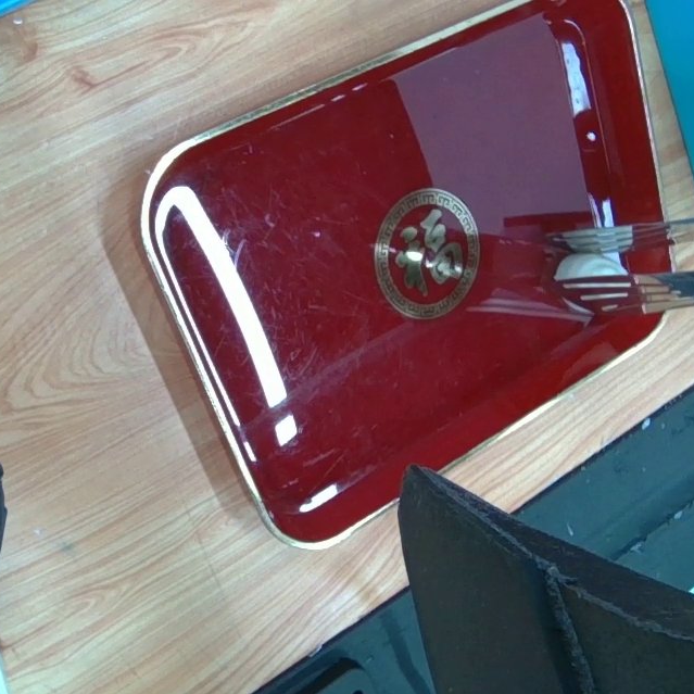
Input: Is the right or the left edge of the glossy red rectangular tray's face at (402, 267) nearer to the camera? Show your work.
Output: Normal (right, down, forward): x=0.54, y=0.12, z=-0.84
Result: the left edge
